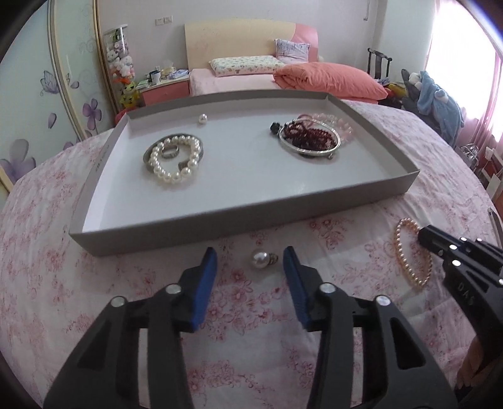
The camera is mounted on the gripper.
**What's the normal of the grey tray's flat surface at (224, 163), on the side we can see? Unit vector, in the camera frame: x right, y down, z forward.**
(0.02, -0.61, -0.80)

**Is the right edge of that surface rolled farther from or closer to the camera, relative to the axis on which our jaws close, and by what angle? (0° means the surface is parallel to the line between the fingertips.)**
0 degrees

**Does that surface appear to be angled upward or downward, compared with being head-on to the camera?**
Upward

